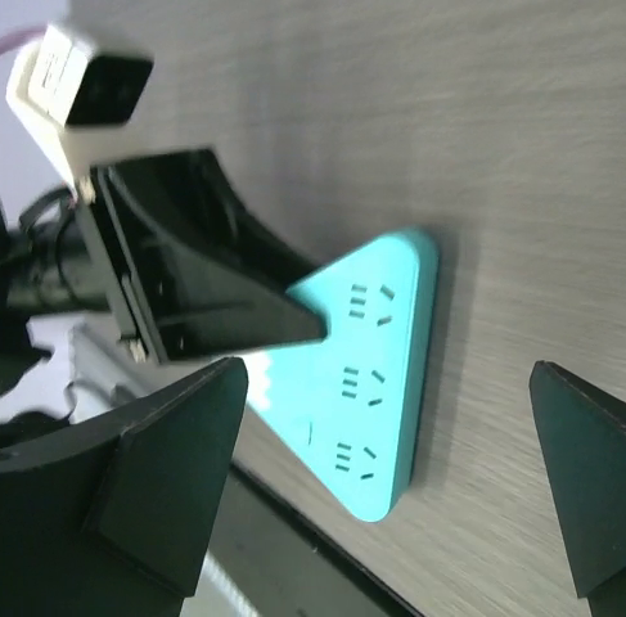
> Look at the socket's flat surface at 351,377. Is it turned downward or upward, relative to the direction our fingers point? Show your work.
Normal (right, down, forward): x=-0.41, y=0.29, z=-0.87
Fingers: x=0.11, y=-0.77, z=0.63
Result: up
